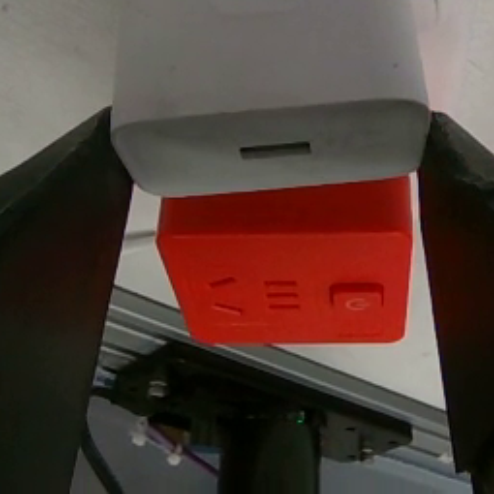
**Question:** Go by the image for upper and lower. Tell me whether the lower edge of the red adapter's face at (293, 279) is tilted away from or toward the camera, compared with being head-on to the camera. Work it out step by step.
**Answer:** Normal (right, down, forward): x=-0.07, y=0.86, z=-0.51
Result: away from the camera

